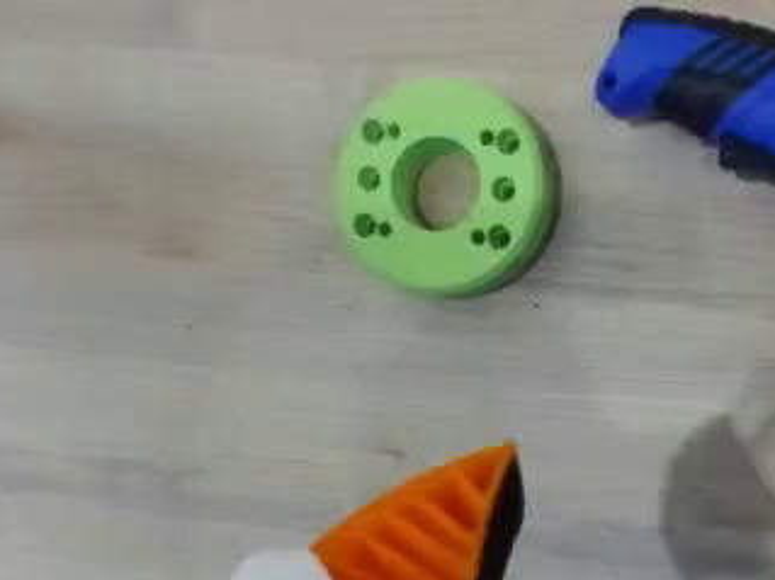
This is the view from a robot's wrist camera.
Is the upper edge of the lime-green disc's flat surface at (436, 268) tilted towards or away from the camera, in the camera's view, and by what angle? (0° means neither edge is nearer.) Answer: away by 9 degrees
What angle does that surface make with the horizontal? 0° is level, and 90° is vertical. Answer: 1 degree
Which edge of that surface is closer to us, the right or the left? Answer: right
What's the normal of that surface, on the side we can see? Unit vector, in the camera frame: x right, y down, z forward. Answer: [-0.47, -0.11, -0.88]
